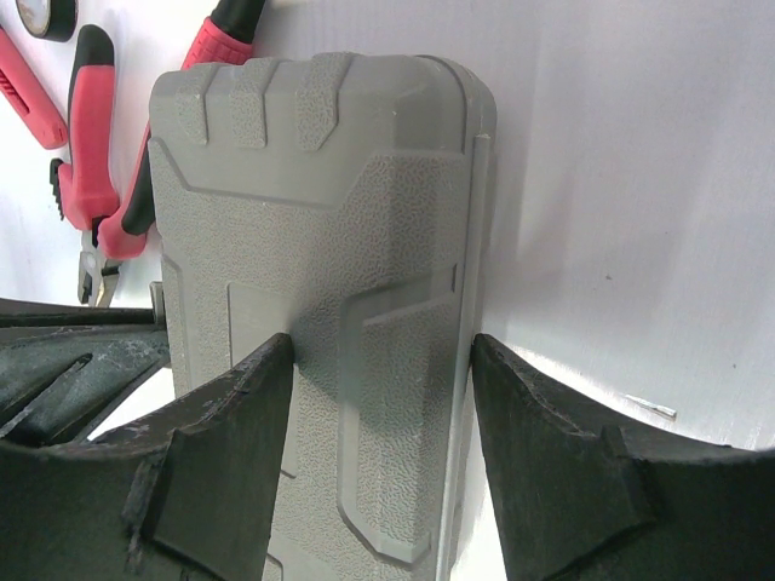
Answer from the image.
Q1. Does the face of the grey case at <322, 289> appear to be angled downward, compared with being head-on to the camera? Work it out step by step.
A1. Normal (right, down, forward): (-0.56, 0.23, -0.80)
Result: yep

